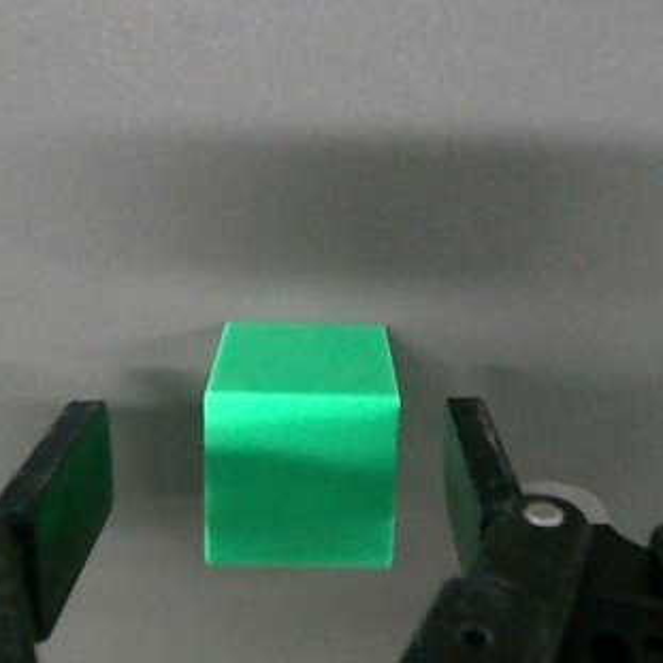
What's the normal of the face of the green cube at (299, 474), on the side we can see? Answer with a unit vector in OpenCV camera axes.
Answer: [0.00, 0.35, -0.94]
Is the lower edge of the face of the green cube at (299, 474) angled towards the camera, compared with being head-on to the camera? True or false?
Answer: False.
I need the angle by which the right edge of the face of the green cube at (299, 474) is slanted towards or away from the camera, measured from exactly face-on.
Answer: 2 deg towards the camera.
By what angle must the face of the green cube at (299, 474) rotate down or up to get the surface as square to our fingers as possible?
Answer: Turn it 4 deg up.
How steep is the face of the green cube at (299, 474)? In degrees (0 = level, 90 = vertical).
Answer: 1 deg.
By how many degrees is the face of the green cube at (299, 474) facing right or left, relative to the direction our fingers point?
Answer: 0 deg.
